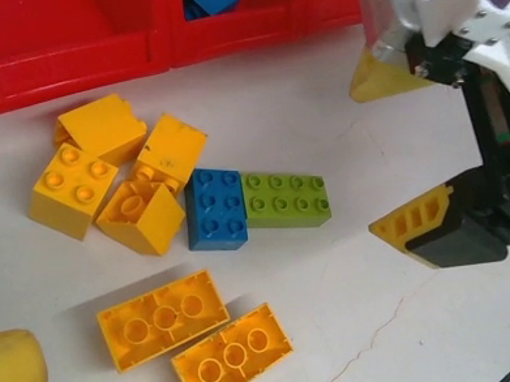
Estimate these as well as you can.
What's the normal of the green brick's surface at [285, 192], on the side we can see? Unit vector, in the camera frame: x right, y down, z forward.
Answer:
(0.37, -0.44, -0.82)
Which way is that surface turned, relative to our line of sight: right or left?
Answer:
right
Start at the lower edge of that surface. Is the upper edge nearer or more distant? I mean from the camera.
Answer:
more distant
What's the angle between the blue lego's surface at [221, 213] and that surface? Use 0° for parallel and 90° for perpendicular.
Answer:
2 degrees
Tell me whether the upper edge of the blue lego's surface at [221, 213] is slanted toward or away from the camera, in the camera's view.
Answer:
away
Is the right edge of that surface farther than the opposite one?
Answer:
yep
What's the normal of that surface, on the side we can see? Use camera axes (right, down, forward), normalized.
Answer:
(0.40, -0.43, -0.81)
